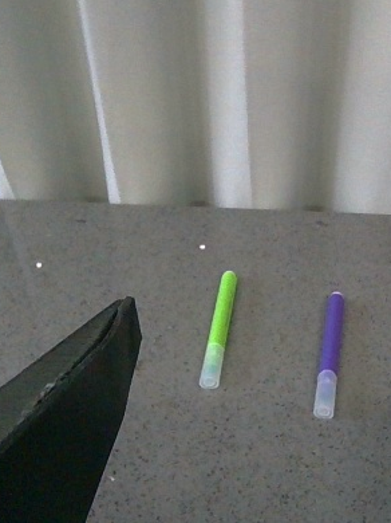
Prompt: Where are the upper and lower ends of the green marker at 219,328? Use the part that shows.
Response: 230,271 and 207,389

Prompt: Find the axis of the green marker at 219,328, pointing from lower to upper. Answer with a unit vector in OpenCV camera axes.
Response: x=0.18, y=-0.66, z=0.73

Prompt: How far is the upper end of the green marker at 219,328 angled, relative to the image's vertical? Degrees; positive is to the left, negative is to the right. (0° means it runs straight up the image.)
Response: -11

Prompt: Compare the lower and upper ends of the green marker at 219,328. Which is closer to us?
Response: Lower

